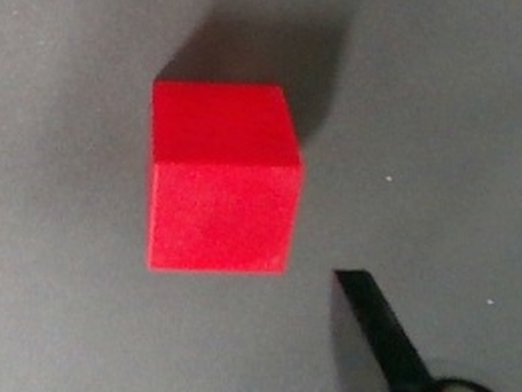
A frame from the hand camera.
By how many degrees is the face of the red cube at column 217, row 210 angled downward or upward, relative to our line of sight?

down by 38°

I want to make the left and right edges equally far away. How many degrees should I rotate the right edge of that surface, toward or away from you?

turn it toward me by 5°

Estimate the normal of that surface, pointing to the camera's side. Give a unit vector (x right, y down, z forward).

(0.12, 0.60, -0.79)

